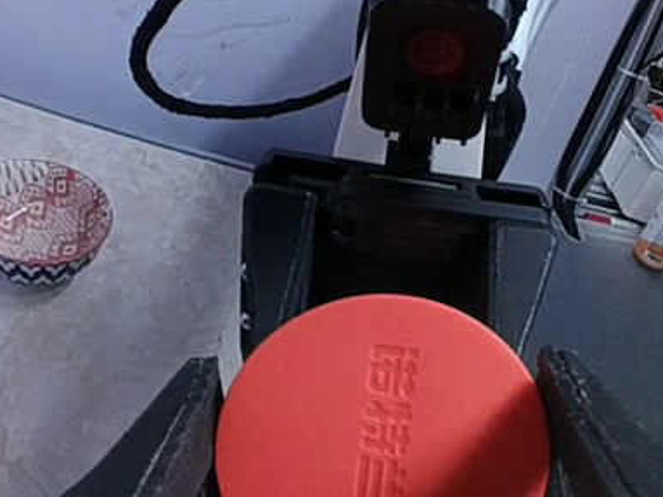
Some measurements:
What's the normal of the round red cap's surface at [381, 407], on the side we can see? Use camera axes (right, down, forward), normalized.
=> x=-0.06, y=-0.24, z=-0.97
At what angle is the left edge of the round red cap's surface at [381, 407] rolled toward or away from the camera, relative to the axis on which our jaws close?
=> 1 deg toward
